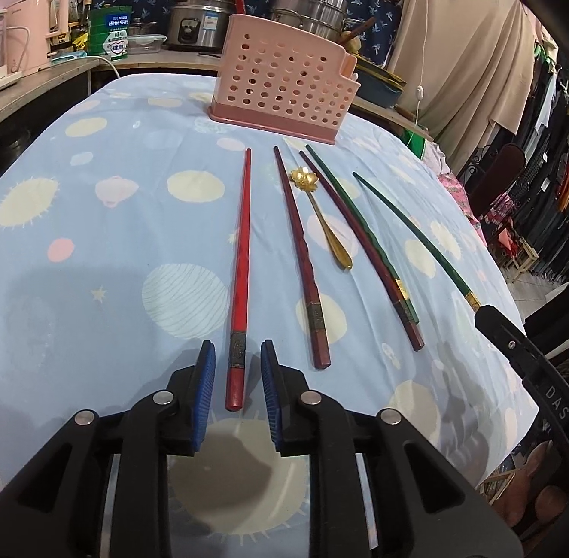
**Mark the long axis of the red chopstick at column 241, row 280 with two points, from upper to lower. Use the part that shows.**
column 248, row 148 and column 233, row 411

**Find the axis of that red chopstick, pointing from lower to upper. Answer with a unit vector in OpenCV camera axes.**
(-0.05, -0.81, 0.59)

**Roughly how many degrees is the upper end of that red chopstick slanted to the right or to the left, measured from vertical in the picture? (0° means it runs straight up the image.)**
3° right

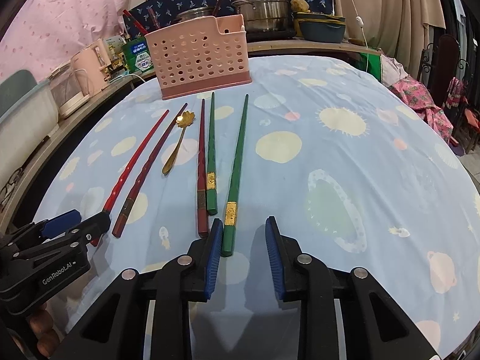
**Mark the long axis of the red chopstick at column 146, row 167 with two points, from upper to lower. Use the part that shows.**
column 187, row 103 and column 115, row 236

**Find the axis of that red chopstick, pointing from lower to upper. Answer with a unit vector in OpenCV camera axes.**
(0.07, -0.74, 0.67)

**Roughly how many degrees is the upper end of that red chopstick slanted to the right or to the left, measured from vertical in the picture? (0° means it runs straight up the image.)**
28° right

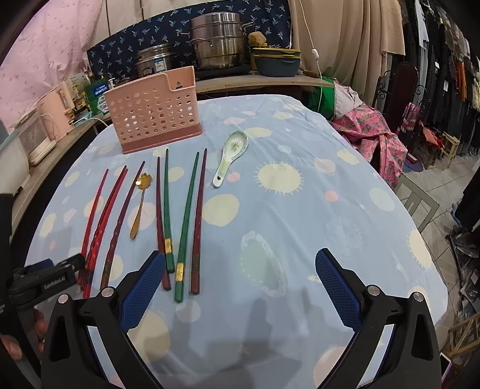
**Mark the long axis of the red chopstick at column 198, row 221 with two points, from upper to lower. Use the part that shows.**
column 206, row 148 and column 194, row 294

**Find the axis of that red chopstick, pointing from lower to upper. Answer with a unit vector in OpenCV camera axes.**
(-0.08, -0.70, 0.71)

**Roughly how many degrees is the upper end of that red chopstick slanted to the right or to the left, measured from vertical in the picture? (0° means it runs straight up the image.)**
4° right

